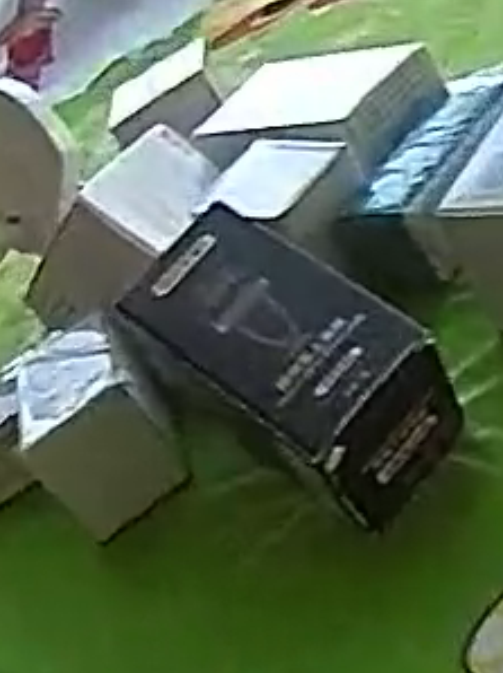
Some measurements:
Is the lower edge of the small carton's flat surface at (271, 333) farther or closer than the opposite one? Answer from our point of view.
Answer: Closer.
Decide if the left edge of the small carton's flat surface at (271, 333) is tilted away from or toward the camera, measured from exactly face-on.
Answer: Away from the camera.
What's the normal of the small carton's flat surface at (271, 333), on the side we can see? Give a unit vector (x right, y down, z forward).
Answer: x=-0.39, y=-0.55, z=-0.74
